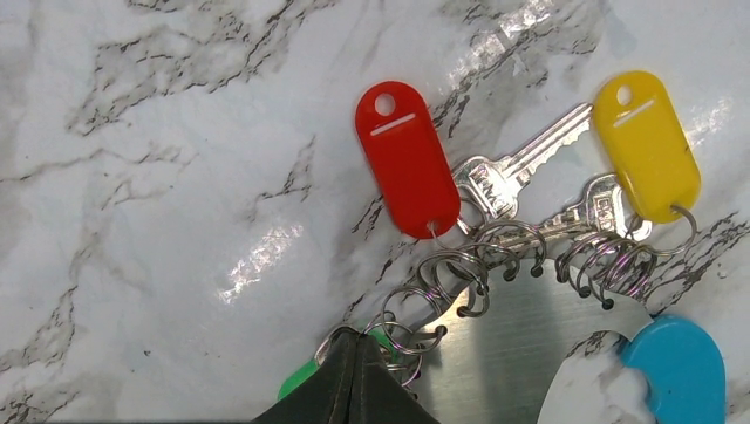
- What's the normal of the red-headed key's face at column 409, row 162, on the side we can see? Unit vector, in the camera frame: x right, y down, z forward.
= (-0.02, 0.14, -0.99)
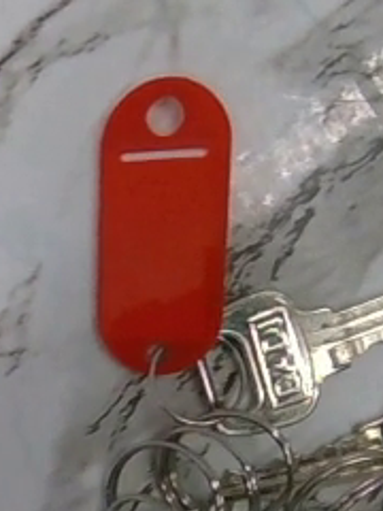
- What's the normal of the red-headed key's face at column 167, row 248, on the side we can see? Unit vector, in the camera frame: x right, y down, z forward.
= (0.06, -0.05, -1.00)
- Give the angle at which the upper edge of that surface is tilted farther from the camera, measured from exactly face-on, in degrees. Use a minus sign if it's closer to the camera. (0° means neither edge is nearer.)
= 4
